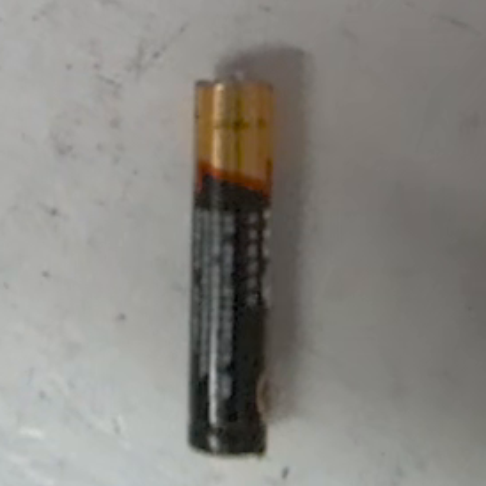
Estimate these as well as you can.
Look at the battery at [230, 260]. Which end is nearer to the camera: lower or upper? the upper end
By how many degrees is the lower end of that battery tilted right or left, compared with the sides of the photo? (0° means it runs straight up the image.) 2 degrees left
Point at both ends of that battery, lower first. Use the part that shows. [224, 455] and [235, 78]
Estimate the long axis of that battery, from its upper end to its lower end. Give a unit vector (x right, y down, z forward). x=-0.03, y=0.98, z=0.17
